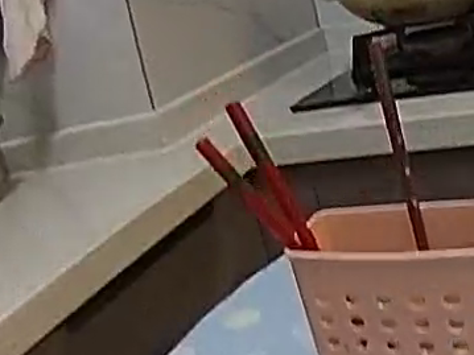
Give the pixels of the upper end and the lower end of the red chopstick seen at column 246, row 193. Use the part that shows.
column 198, row 139 and column 295, row 248
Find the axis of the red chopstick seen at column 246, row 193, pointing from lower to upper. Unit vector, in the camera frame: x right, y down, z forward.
x=-0.64, y=-0.72, z=-0.28
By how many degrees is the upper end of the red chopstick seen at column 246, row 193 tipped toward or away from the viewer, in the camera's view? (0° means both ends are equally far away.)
18 deg toward.
